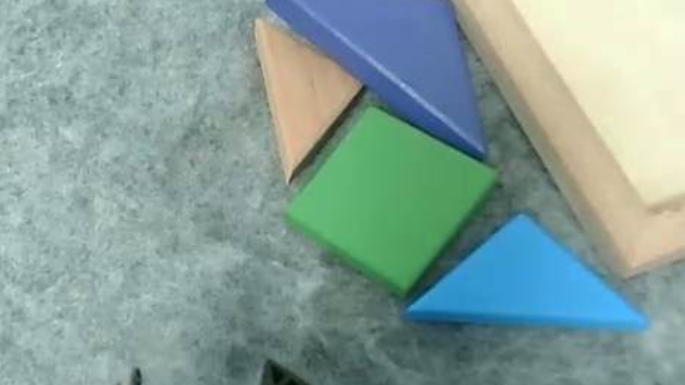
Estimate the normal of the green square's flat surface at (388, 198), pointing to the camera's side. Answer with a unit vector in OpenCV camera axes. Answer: (0.00, -0.38, -0.93)
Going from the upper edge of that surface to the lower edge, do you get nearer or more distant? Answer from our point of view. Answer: Nearer.
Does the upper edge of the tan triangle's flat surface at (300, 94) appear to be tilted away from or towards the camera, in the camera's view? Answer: Away.
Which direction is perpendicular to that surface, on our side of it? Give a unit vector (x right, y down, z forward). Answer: (0.05, -0.34, -0.94)
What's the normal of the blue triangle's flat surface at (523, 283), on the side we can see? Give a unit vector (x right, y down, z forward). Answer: (0.03, -0.38, -0.92)
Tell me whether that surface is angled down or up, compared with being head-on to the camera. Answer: Up.
